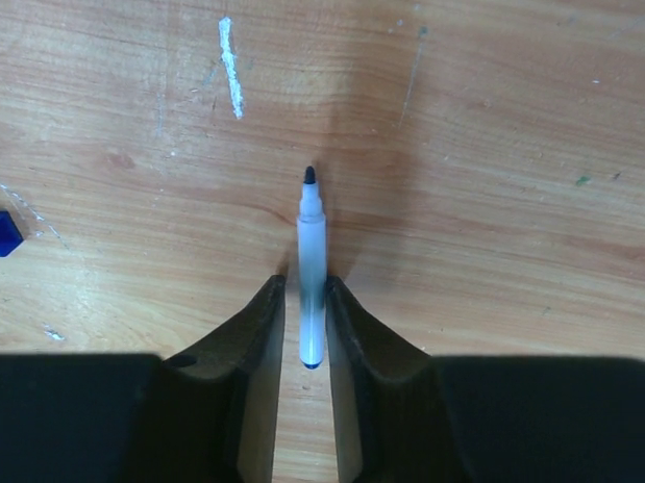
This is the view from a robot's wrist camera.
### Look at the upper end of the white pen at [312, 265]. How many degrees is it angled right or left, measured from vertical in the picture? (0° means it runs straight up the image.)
1 degree left

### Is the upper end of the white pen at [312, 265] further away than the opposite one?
Nope

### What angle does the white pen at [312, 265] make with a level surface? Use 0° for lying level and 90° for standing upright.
4 degrees

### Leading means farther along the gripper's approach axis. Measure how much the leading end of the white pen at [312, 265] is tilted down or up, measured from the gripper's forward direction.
70 degrees up

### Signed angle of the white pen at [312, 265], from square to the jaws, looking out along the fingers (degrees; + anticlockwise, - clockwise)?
1

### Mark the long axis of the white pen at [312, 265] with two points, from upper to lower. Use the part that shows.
[310, 167] and [314, 367]

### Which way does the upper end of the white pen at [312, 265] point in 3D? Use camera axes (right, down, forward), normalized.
(0.00, -0.86, -0.52)

